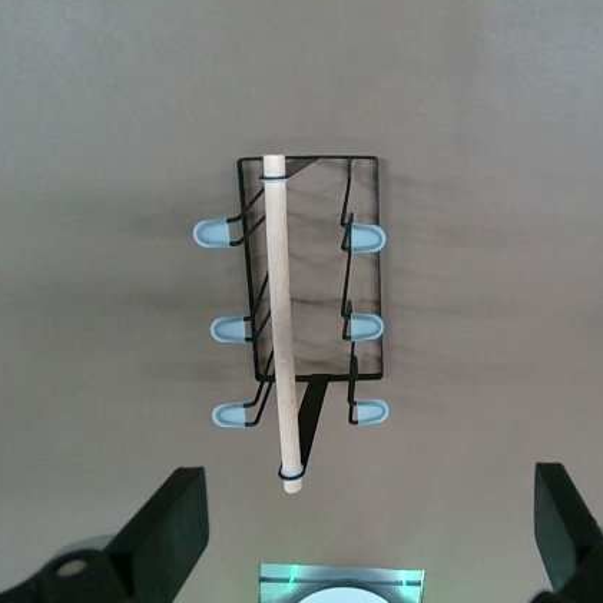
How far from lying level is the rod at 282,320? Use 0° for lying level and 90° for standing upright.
2 deg.
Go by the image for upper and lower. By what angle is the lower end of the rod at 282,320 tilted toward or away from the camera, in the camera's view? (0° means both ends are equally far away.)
Away by 20 deg.
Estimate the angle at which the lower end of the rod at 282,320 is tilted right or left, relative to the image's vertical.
Right by 4 deg.
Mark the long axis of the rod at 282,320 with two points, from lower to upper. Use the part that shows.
293,492 and 272,155
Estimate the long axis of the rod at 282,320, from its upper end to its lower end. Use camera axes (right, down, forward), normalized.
[0.05, 0.95, 0.29]
